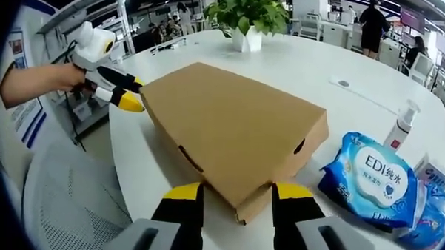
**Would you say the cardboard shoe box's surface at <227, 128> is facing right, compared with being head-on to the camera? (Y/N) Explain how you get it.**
Normal (right, down, forward): (-0.16, -0.74, -0.66)
Result: N

